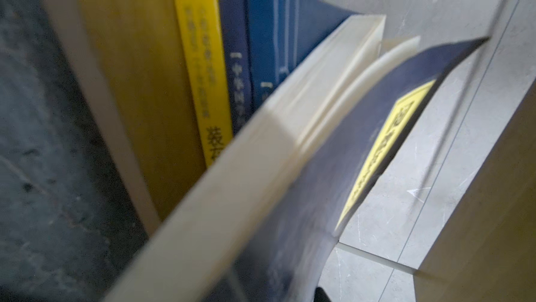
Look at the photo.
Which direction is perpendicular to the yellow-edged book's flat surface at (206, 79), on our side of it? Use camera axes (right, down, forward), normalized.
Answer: x=-0.29, y=0.39, z=-0.87
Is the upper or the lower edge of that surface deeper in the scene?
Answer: Lower
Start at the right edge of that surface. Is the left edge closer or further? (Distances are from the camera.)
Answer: Further
